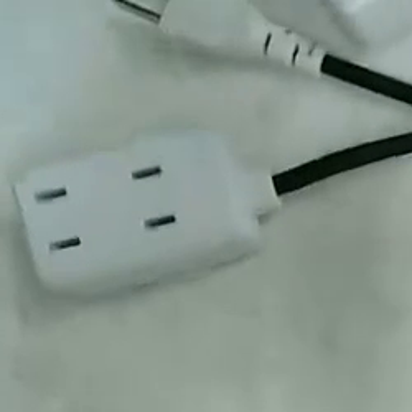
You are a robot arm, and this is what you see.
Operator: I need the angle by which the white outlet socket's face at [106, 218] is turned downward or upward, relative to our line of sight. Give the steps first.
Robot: Normal (right, down, forward): (-0.30, -0.23, -0.92)
Result: up by 13 degrees
